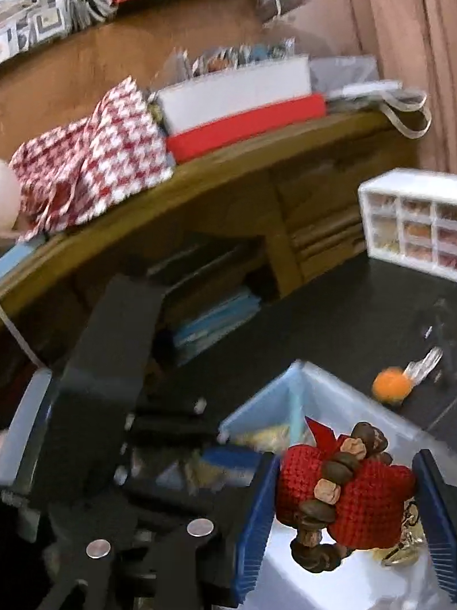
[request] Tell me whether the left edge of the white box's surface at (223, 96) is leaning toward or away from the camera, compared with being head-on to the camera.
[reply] toward
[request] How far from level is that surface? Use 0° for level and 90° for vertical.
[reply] 90°
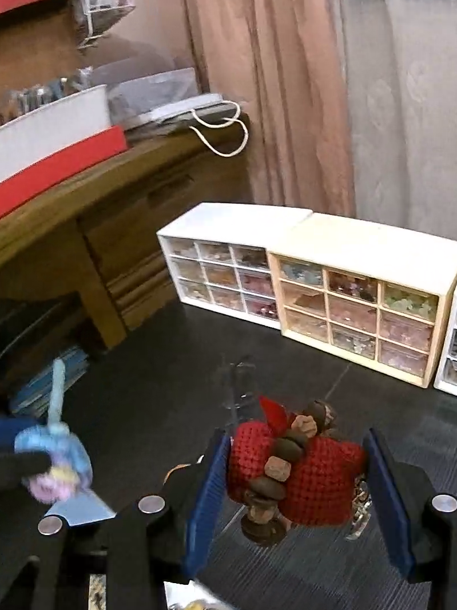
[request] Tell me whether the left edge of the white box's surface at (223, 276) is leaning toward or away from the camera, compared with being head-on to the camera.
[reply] away
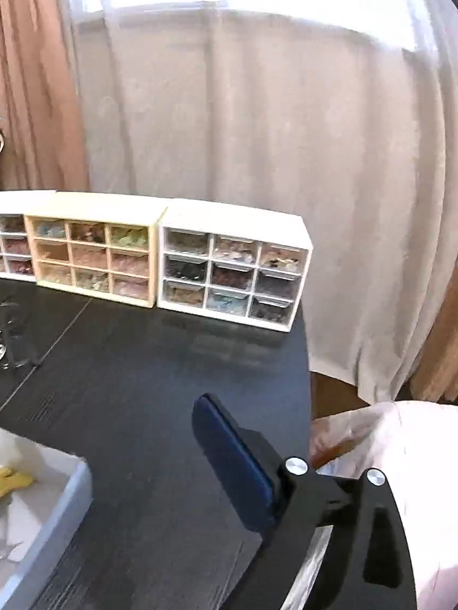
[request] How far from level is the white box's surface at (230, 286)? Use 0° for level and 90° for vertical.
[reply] 89°
